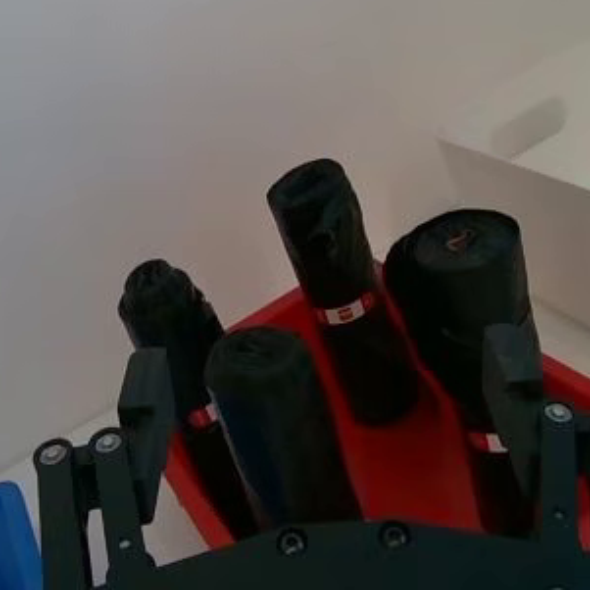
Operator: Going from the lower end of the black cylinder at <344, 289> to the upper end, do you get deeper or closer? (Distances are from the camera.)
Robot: closer
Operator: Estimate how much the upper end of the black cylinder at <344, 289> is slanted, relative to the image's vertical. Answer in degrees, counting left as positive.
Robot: 22
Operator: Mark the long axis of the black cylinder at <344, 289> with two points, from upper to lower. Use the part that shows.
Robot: <296, 168> and <396, 419>
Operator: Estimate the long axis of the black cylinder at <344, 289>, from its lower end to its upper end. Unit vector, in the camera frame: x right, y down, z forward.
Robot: (-0.34, -0.76, -0.55)
